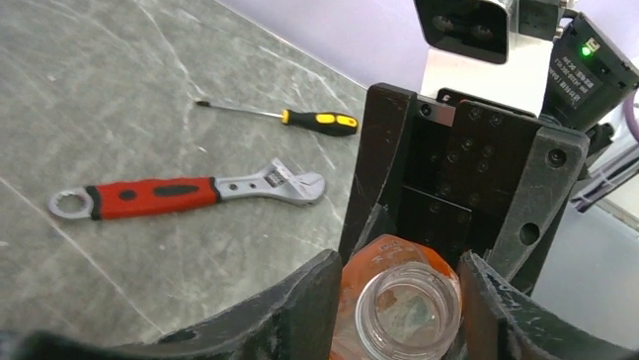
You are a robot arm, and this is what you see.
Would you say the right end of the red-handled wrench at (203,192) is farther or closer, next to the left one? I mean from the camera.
Farther.
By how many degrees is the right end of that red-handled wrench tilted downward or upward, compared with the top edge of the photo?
Upward by 7 degrees.
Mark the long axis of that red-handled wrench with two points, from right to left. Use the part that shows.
(324,177) and (48,210)
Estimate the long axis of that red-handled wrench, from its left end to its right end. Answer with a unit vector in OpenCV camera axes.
[0.86, -0.11, 0.50]
